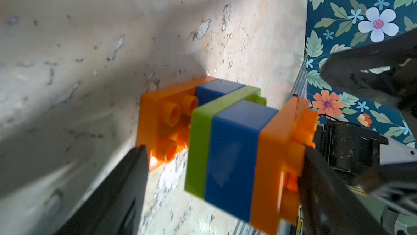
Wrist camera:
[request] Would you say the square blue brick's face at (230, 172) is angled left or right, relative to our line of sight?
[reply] Left.
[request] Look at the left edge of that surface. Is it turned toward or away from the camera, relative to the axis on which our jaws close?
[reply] Away from the camera.
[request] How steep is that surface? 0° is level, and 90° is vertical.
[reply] 86 degrees.
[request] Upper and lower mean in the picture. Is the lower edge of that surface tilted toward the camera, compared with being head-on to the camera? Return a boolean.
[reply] False
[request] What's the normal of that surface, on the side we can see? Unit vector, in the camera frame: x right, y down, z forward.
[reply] (-0.42, 0.31, -0.85)
